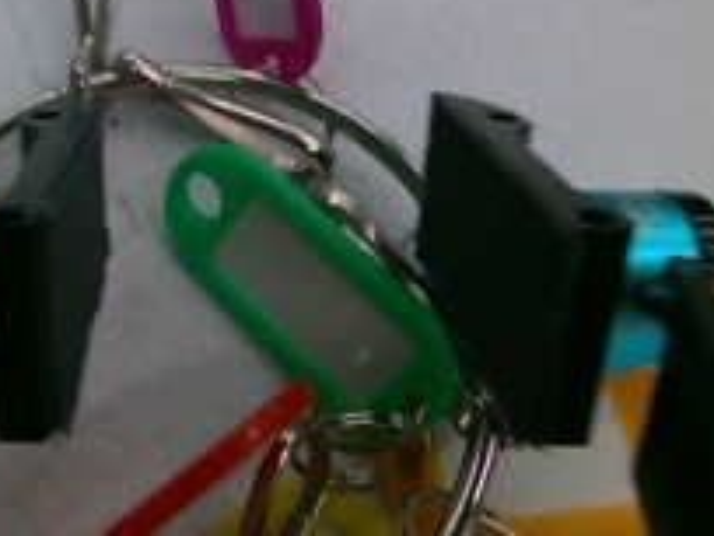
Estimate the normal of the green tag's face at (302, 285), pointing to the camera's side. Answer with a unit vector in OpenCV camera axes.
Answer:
[-0.41, 0.36, -0.84]
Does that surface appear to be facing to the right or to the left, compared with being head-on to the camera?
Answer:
Left
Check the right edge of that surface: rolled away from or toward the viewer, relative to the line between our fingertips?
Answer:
Toward
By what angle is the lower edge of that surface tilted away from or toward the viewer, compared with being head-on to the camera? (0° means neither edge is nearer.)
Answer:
Away by 25°
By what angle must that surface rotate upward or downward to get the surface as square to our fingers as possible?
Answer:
Turn it down by 4°
